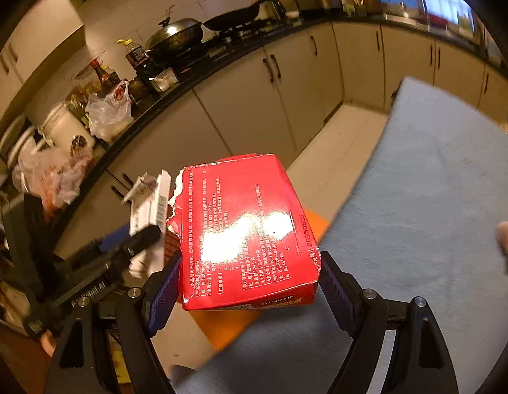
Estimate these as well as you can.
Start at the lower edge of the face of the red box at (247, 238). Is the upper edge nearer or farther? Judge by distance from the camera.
Farther.
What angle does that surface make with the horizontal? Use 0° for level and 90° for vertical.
16°.
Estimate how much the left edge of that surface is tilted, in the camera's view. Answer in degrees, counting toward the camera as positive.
-4
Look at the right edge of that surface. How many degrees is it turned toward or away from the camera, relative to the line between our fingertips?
3° toward.
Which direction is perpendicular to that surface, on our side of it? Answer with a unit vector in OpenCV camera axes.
x=-0.03, y=-0.57, z=-0.82
